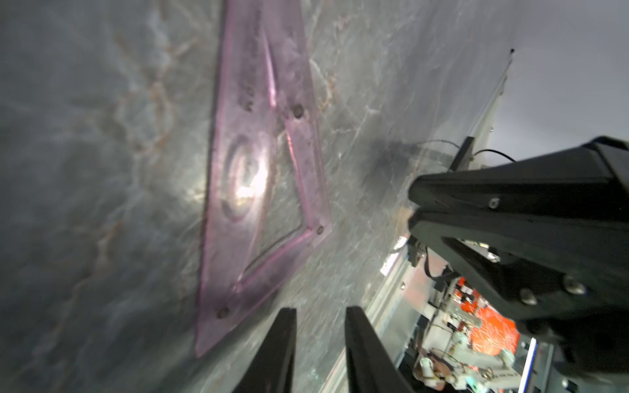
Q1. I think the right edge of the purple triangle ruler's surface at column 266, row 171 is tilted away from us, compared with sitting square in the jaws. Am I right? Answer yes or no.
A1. yes

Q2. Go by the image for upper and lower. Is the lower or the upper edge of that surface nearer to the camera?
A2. the upper edge

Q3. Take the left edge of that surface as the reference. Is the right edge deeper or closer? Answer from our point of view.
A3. deeper

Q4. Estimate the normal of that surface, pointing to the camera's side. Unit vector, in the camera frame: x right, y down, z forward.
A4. (0.72, 0.34, -0.61)

